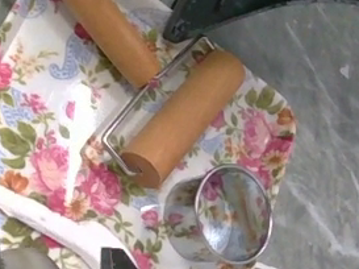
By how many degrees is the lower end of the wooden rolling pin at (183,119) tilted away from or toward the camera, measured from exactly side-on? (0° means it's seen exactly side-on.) 39 degrees toward the camera
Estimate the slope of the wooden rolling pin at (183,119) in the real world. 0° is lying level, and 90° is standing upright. 2 degrees
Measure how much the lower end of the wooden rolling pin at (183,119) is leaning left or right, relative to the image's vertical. 39 degrees left
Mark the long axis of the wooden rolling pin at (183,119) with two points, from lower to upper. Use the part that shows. (134,179) and (234,56)
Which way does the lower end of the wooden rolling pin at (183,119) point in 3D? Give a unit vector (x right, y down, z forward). [-0.50, 0.63, -0.60]
